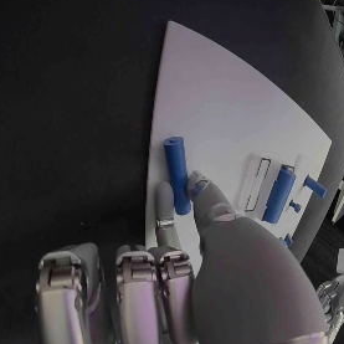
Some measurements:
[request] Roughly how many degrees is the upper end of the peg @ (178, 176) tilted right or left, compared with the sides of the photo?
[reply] Left by 8 deg
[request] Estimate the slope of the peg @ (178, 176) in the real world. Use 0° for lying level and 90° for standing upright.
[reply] 4 deg
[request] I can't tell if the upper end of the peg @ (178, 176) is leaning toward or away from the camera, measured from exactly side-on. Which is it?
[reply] Toward
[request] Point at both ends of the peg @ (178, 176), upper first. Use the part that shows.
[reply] (172, 137) and (183, 215)
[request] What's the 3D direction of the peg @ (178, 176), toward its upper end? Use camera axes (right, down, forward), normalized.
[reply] [-0.18, -0.90, -0.39]
